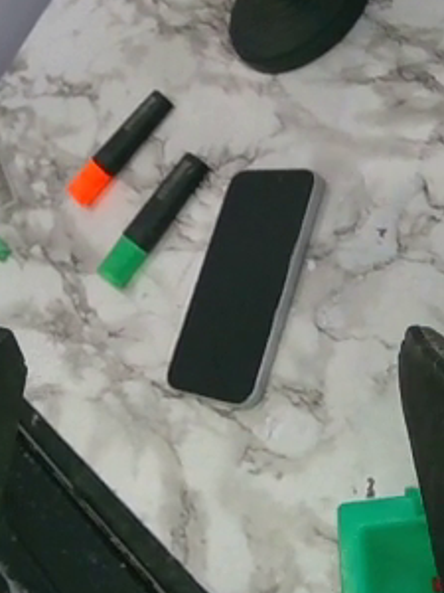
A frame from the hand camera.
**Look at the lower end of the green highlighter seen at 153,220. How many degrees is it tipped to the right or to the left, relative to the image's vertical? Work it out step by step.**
Ends: lower 108,282; upper 198,158
Result: 36 deg to the left

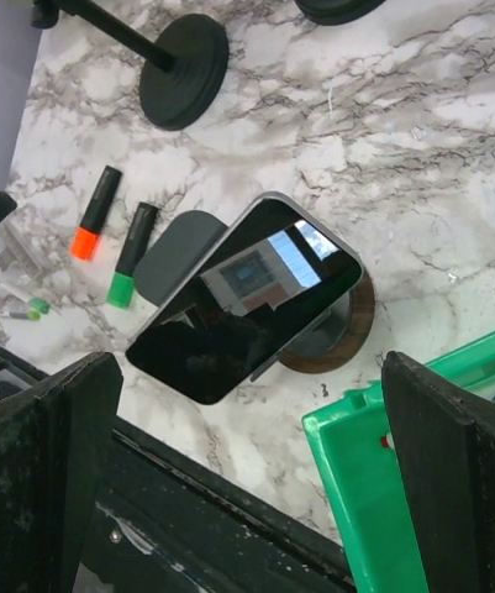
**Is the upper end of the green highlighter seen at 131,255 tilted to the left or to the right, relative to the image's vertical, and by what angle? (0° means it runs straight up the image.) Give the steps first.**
Ends: upper 149,204; lower 114,305
Result: 19 deg to the right

